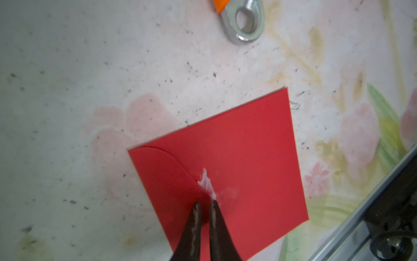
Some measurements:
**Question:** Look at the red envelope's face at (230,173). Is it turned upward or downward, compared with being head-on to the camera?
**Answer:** Down.

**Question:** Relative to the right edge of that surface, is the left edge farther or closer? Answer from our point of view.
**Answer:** Closer.

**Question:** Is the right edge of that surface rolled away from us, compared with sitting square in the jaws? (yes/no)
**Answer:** Yes.

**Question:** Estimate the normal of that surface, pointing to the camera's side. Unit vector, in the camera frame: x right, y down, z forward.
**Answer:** x=0.30, y=0.16, z=-0.94

